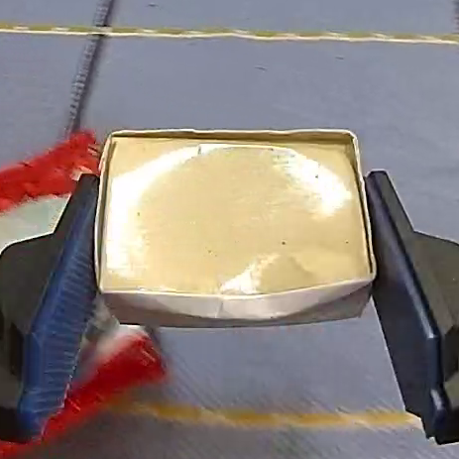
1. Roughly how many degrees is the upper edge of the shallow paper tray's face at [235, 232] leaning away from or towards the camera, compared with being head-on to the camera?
28° away from the camera
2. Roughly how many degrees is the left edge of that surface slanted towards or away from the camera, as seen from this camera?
1° away from the camera
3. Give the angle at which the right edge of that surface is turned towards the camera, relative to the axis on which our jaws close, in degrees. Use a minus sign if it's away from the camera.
1
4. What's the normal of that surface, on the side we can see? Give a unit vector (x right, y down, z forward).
(-0.02, -0.47, -0.88)
